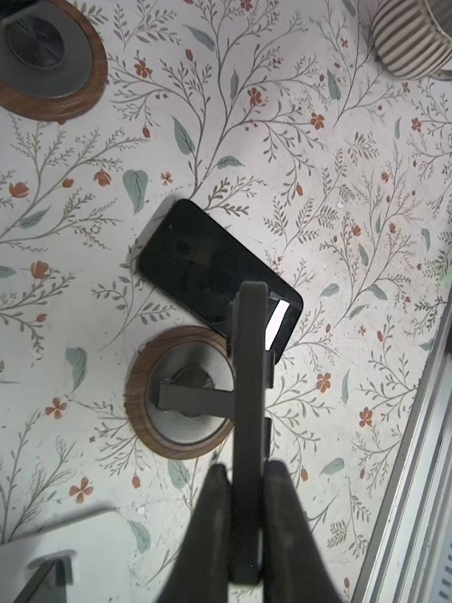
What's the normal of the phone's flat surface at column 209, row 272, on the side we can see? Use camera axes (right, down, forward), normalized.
(0.41, -0.03, -0.91)
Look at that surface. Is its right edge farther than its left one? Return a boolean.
True
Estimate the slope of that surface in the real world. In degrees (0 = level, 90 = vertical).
2 degrees
